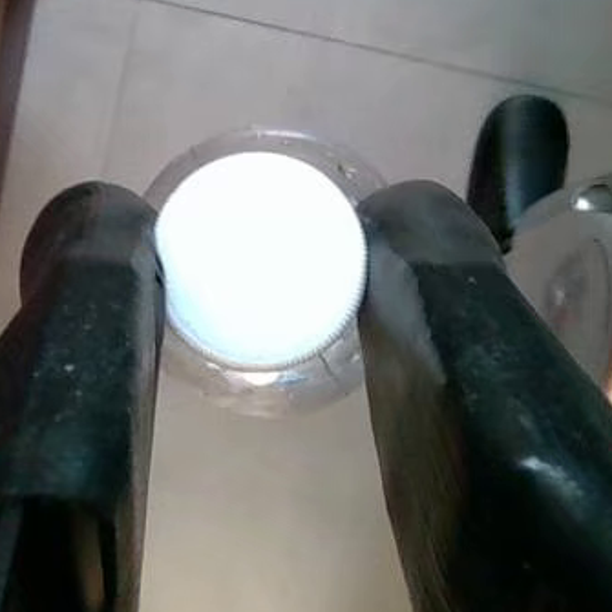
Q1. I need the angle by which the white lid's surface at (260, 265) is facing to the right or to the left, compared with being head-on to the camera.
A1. 2 degrees to the right

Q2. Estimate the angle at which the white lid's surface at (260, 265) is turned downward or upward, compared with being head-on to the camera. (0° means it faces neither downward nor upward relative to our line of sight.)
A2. 4 degrees downward

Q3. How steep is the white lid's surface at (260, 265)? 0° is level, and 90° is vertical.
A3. 11 degrees

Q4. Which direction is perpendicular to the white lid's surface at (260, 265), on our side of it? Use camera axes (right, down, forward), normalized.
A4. (0.10, 0.13, -0.99)

